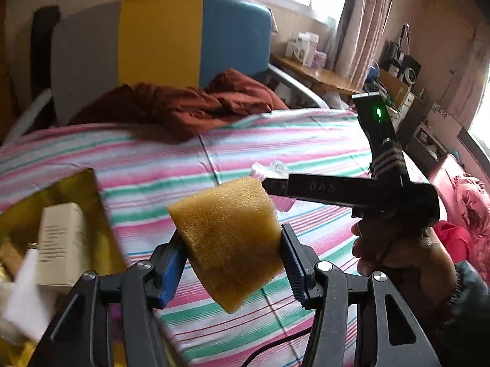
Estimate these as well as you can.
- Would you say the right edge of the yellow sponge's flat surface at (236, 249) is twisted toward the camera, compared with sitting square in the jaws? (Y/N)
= N
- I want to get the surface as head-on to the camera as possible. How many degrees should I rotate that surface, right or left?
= turn it 20 degrees left
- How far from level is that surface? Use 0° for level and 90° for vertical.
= 39 degrees
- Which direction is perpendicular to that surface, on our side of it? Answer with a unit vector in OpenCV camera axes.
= (0.37, -0.06, -0.93)
